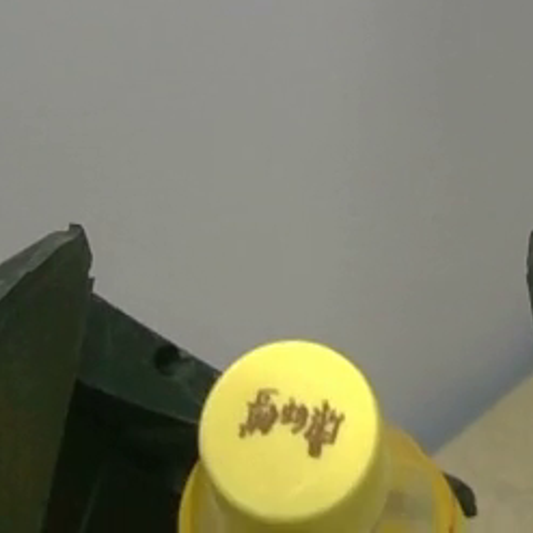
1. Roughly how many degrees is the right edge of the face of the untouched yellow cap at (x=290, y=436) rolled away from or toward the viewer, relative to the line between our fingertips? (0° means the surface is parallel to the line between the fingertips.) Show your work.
Normal (right, down, forward): x=-0.15, y=-0.36, z=-0.92
Line between the fingertips: x=1.00, y=0.00, z=-0.05
Result: toward the viewer by 6°
